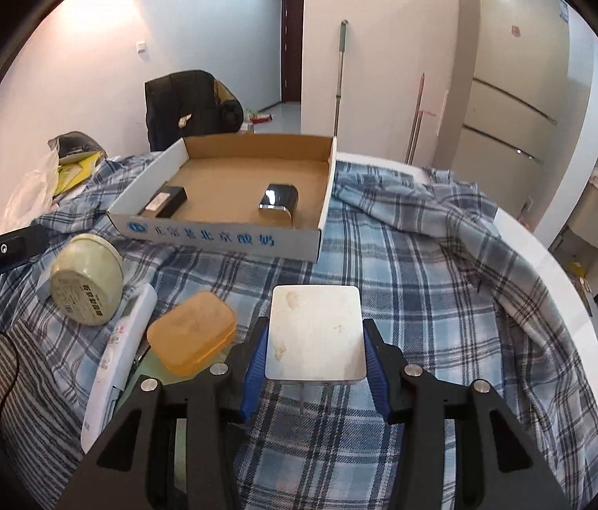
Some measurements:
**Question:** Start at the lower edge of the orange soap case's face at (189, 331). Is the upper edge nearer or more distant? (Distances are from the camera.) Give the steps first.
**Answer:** Normal (right, down, forward): [0.05, -0.74, -0.67]
Result: more distant

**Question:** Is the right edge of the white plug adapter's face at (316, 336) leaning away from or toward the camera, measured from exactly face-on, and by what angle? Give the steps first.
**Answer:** Normal (right, down, forward): [-0.06, -0.59, -0.81]
Result: 0°

